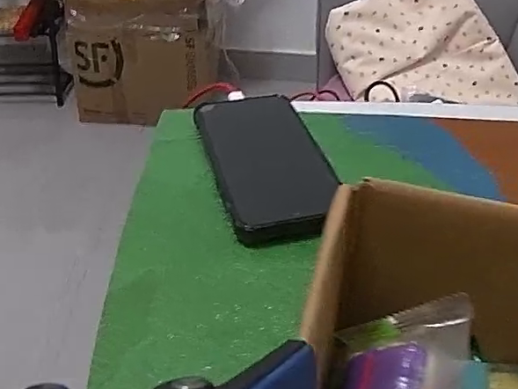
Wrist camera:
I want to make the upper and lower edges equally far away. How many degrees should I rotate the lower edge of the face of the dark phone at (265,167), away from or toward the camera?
Turn it away from the camera by 56°

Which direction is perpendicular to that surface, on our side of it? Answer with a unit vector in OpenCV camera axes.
(-0.01, -0.81, -0.59)

